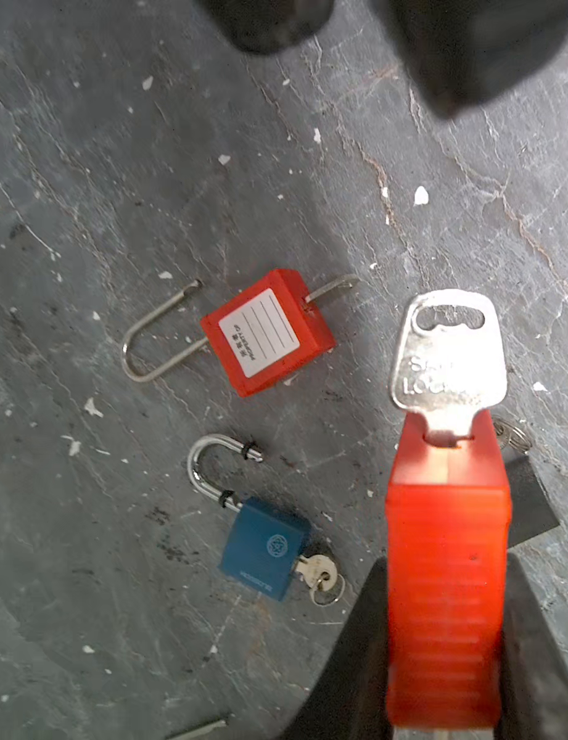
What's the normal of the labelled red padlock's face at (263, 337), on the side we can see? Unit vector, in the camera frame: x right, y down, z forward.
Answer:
(-0.48, 0.17, -0.86)
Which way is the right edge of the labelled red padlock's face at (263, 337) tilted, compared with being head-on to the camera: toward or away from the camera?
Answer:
Toward the camera.
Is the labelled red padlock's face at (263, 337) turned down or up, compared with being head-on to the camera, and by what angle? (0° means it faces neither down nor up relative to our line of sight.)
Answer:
7 degrees down.
